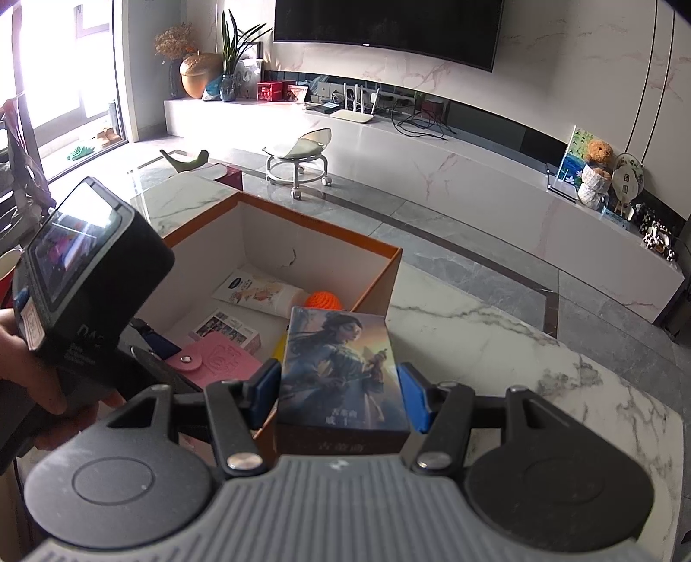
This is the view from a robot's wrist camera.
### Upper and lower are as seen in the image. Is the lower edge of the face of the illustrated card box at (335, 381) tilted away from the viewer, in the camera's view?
nope

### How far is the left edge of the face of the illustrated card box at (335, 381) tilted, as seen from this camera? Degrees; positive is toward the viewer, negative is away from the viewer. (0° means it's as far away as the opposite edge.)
3

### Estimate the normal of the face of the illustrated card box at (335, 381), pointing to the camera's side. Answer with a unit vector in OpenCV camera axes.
x=0.06, y=-0.80, z=-0.59

